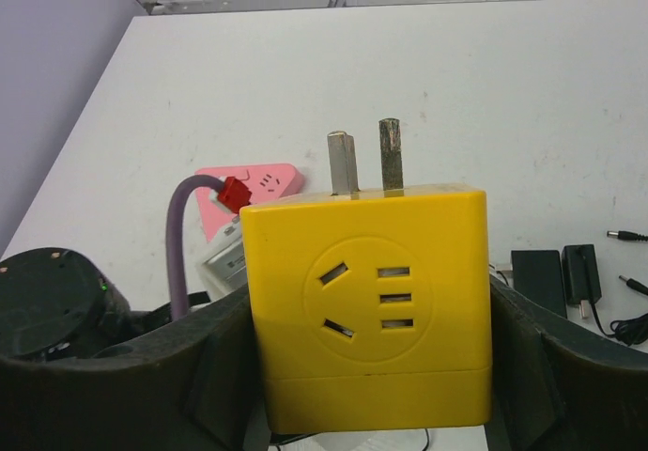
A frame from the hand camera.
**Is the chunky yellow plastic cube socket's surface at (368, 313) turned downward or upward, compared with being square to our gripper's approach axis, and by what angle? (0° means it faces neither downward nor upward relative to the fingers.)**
43° upward

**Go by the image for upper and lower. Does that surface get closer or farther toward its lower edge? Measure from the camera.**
Farther

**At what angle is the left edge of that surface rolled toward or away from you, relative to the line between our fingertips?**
2° away from me

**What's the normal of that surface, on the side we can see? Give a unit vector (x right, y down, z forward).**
(-0.18, 0.11, -0.98)

